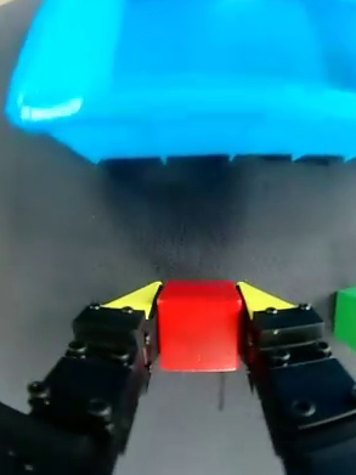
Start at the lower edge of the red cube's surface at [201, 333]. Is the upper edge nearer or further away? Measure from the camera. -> nearer
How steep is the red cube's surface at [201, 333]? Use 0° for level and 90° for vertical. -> 3 degrees
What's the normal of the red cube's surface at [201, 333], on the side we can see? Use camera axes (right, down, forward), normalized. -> x=-0.12, y=0.08, z=-0.99
